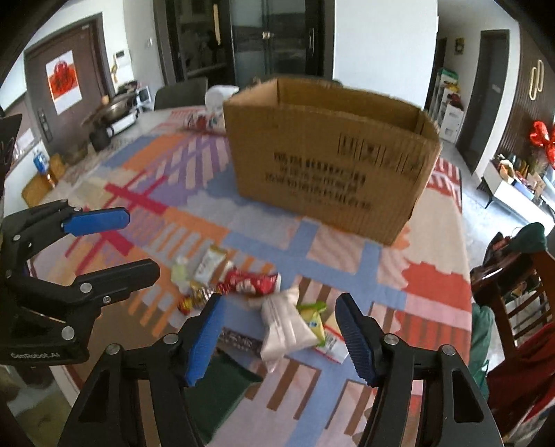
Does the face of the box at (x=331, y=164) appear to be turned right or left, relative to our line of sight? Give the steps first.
Normal (right, down, forward): (-0.45, 0.70, -0.56)
Result: left
